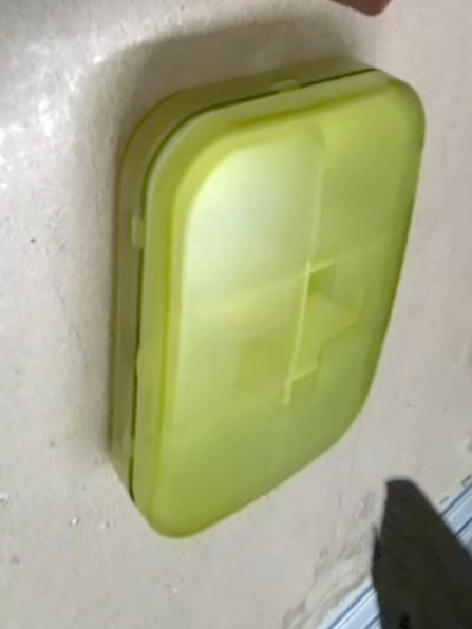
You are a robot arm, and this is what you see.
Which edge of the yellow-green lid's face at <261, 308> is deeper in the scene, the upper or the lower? lower
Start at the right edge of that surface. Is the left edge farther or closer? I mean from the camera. closer
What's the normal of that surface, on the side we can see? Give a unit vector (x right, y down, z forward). [0.59, 0.53, -0.61]
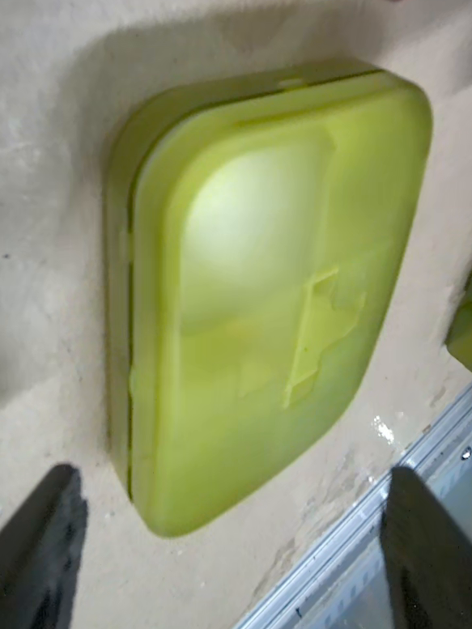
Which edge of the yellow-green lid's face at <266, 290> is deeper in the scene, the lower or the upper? lower
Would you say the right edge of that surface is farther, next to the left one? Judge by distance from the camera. yes
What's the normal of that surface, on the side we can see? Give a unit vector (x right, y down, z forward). [0.60, 0.57, -0.56]
